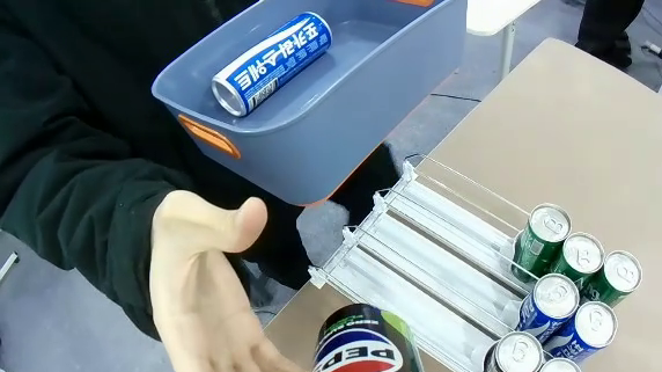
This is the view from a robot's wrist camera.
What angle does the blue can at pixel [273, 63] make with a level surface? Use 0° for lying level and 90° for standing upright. 4°
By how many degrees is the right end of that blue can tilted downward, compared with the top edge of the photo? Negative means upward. -36
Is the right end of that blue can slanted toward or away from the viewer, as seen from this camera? away from the viewer
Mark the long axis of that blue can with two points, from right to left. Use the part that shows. [328, 25] and [220, 103]
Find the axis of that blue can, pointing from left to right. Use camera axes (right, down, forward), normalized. (0.65, -0.65, 0.39)
